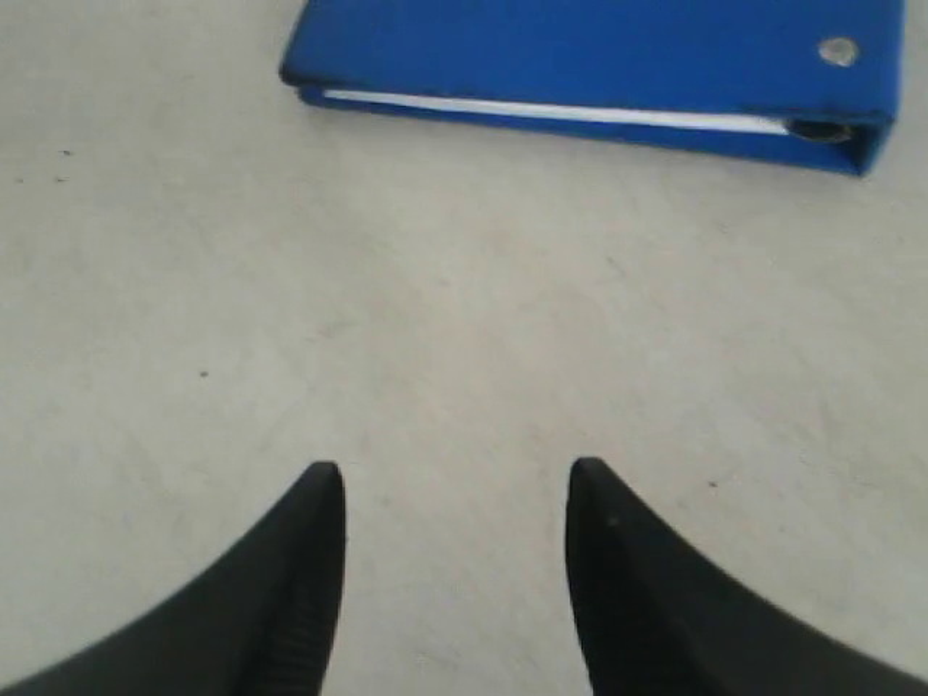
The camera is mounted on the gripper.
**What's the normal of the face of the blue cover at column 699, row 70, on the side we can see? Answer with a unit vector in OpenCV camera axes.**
[-0.24, -0.36, -0.90]

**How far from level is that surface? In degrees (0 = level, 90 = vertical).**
7°

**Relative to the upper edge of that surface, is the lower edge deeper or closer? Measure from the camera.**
closer

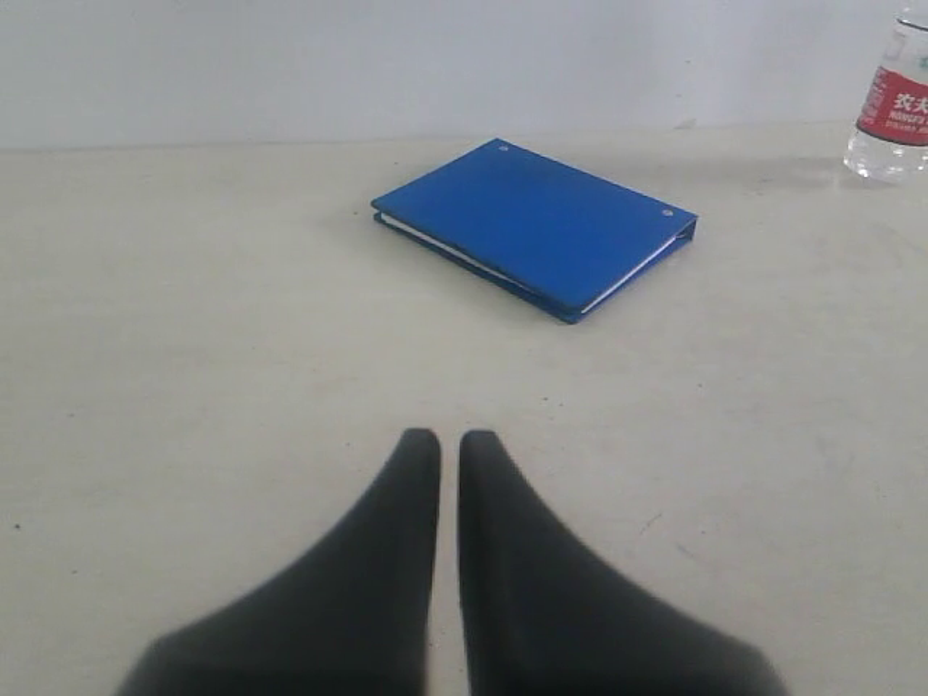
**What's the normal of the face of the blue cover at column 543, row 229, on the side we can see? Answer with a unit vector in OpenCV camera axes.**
[0.01, -0.77, -0.64]

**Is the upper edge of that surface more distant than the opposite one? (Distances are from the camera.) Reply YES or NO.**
YES

